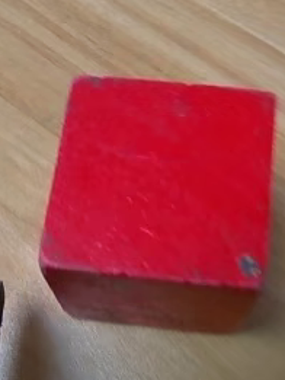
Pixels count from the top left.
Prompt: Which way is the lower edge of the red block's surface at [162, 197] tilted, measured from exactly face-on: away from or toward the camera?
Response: toward the camera

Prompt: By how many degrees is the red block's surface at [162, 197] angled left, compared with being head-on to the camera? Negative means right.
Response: -3

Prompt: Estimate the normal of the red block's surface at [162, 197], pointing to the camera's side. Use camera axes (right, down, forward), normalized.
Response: x=0.01, y=-0.45, z=-0.90

